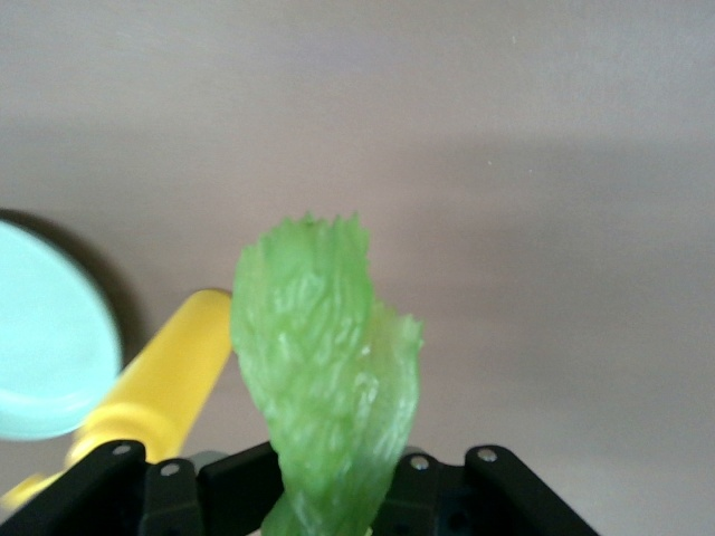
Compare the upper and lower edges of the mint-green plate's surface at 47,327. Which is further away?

lower

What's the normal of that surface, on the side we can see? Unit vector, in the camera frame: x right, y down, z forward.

[-0.04, 0.39, -0.92]

